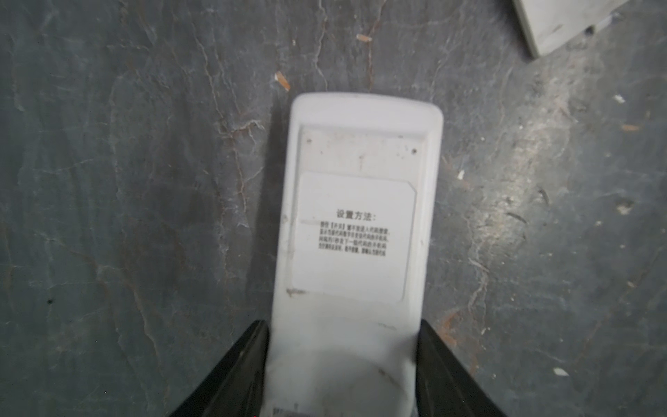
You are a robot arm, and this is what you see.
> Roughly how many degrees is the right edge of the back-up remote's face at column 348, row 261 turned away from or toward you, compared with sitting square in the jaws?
Toward me by 5°.
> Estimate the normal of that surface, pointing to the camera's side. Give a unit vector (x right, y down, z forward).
(-0.09, 0.04, -1.00)
